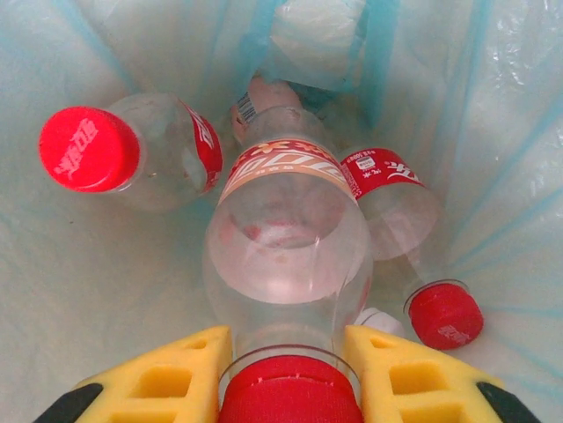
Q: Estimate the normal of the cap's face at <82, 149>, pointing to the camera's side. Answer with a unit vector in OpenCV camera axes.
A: [0.06, 0.06, -1.00]
